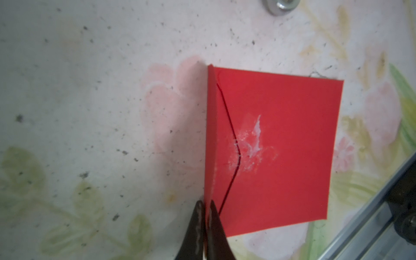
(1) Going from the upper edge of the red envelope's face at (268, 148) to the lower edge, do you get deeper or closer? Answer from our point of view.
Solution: Deeper.
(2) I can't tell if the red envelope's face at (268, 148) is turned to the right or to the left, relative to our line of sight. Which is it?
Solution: Right.
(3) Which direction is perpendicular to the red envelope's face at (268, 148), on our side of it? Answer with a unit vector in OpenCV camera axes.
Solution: x=0.29, y=0.13, z=-0.95
